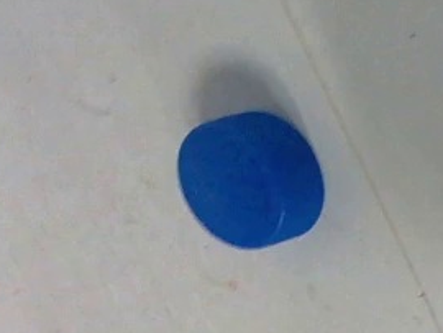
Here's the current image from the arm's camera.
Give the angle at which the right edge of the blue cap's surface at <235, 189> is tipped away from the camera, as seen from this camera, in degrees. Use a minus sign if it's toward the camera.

-45

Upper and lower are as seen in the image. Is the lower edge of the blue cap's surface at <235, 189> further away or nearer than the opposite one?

Further away

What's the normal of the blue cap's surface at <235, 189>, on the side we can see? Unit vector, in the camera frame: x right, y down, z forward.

x=-0.70, y=0.22, z=-0.68

